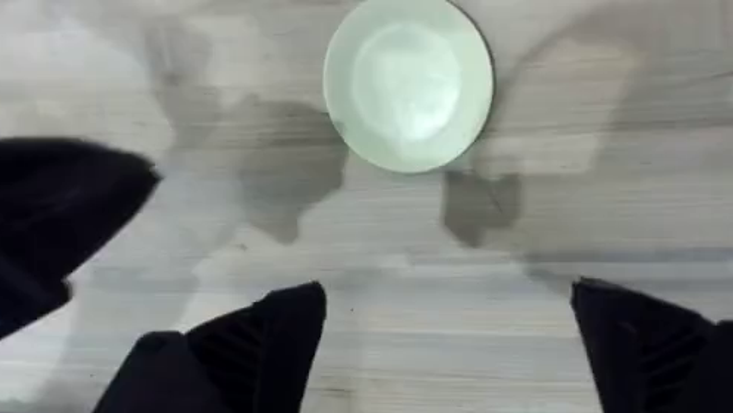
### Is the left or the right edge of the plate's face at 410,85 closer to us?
right

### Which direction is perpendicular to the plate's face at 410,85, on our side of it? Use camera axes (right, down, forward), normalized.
[-0.34, 0.20, -0.92]

